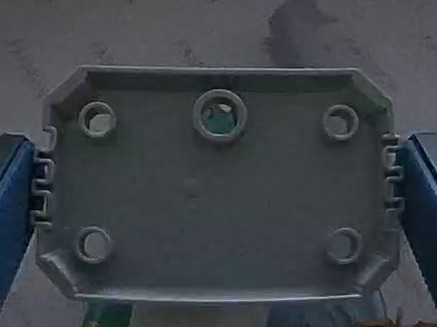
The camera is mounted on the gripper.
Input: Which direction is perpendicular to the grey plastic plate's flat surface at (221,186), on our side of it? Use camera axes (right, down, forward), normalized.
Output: x=0.00, y=-0.18, z=-0.98
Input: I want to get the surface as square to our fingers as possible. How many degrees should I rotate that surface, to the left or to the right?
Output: turn it to the right by 1 degree
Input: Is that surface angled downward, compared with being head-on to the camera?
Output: no
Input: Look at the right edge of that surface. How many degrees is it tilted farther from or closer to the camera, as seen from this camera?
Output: 0 degrees
